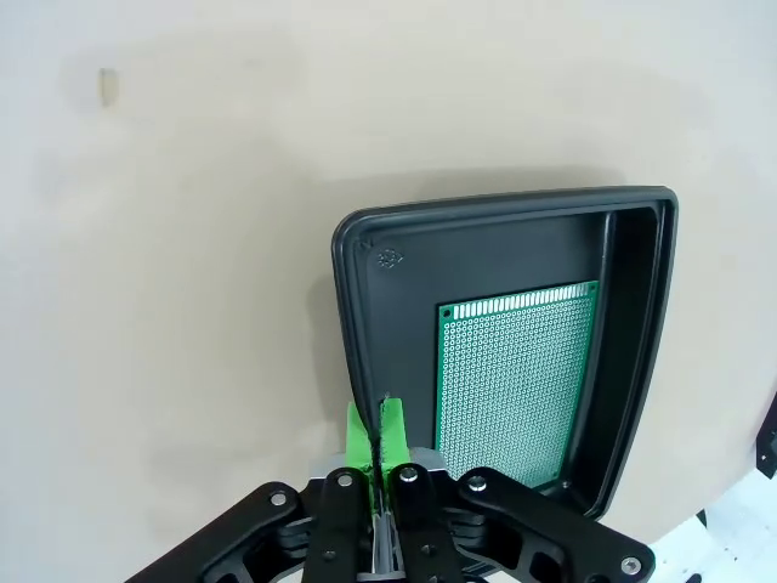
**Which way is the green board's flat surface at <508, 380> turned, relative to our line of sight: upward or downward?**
downward

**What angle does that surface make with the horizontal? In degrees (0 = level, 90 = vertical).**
2 degrees

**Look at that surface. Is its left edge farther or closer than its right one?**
closer

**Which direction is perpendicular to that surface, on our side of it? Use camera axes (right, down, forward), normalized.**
x=0.25, y=0.33, z=-0.91

